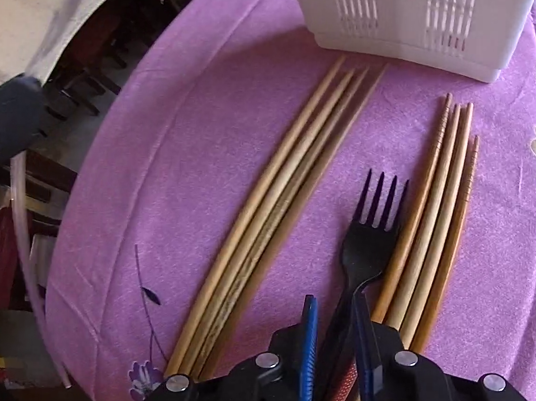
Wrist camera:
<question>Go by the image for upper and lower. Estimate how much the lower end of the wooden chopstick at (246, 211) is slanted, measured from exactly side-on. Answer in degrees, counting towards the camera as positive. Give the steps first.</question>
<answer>Ends: lower (169, 377); upper (345, 56)
Axis, upper to lower (right, down, forward): x=-0.48, y=0.87, z=-0.12
Result: 5</answer>
